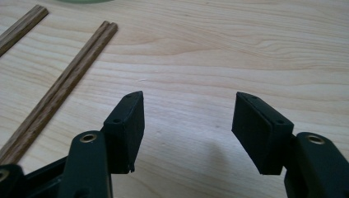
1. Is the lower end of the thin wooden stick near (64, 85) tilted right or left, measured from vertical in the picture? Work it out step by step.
Ends: lower (2, 164); upper (113, 22)
Result: Left.
